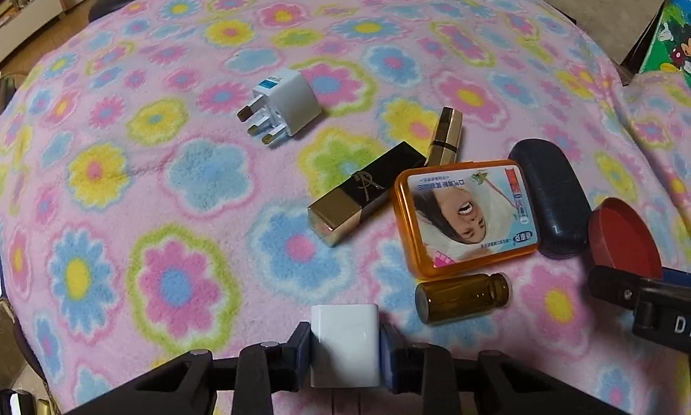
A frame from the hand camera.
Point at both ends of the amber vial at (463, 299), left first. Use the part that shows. (416, 308) and (510, 289)
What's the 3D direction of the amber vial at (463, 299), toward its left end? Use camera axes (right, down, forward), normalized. x=-0.99, y=0.12, z=-0.10
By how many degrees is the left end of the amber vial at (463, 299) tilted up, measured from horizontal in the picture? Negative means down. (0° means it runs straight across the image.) -11
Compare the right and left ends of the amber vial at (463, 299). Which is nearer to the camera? The left end.
